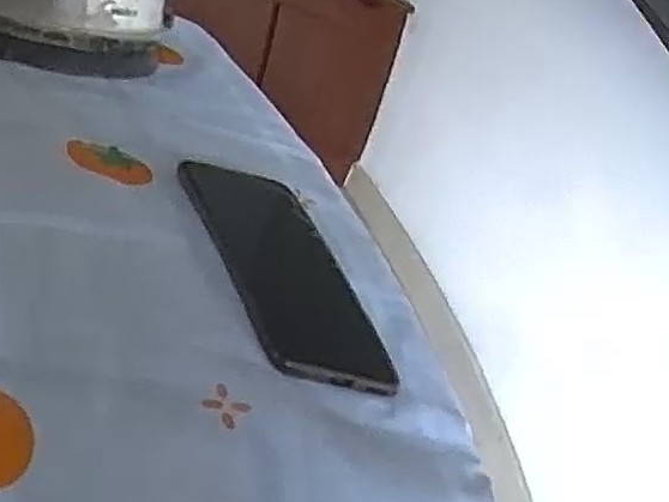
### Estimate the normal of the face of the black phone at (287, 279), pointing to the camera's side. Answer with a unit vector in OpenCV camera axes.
[0.44, -0.77, -0.46]

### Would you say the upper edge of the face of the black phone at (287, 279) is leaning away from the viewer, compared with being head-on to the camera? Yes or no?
yes

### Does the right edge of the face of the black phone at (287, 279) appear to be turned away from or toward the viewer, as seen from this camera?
away from the viewer

